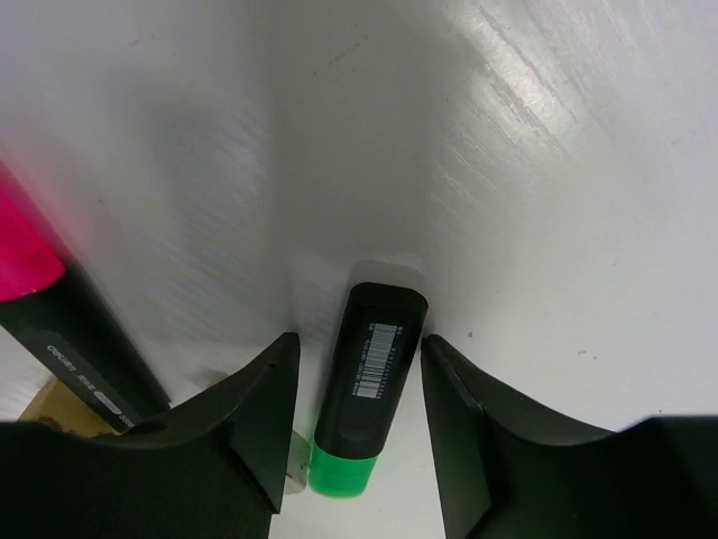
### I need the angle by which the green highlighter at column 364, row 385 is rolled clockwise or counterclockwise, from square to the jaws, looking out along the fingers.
12 degrees clockwise.

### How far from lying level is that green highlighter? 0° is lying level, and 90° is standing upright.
6 degrees.

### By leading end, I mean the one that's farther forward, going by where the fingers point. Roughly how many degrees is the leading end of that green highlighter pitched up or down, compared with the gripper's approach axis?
73 degrees up.

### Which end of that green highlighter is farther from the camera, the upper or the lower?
Lower.

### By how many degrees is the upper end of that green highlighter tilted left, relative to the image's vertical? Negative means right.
-16

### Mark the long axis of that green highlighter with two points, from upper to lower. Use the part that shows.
column 392, row 284 and column 333, row 498

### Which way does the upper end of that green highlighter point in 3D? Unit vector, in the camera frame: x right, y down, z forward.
[0.19, -0.84, -0.51]

